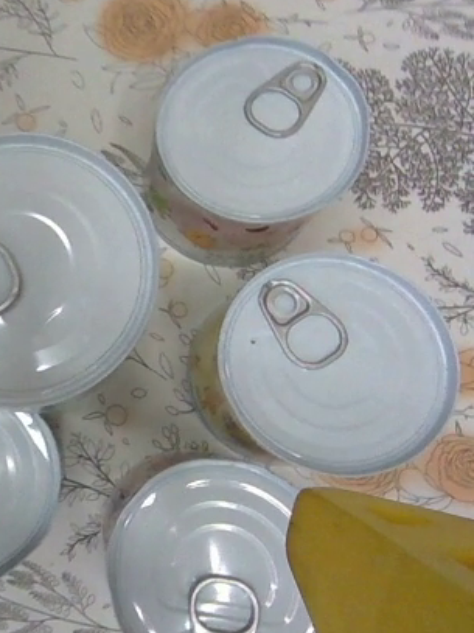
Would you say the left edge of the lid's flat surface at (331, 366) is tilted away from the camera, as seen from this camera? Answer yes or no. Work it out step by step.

Normal (right, down, forward): x=0.21, y=-0.18, z=-0.96
Result: No

